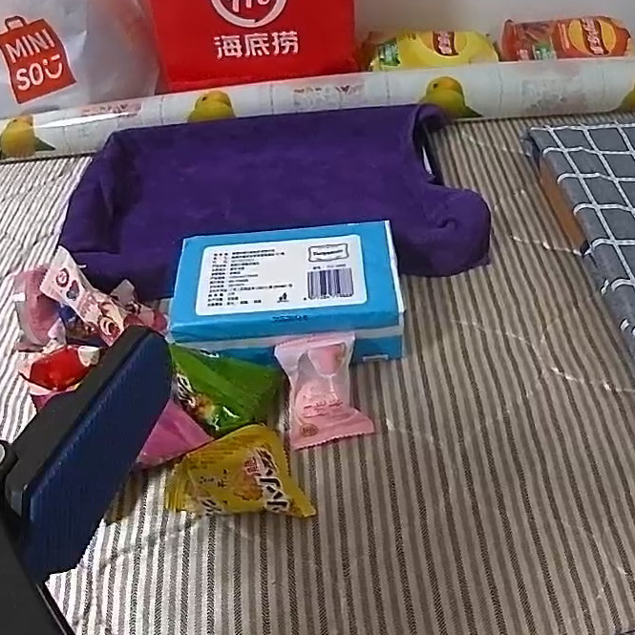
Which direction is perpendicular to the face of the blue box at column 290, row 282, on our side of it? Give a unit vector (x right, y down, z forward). x=-0.11, y=-0.60, z=-0.79
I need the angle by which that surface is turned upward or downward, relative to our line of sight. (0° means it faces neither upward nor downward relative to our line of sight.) Up by 41°
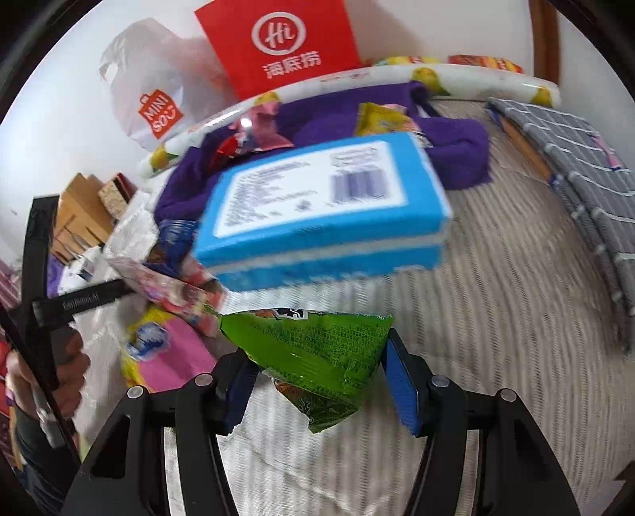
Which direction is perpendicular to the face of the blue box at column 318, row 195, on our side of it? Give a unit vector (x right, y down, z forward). x=-0.27, y=-0.50, z=-0.82
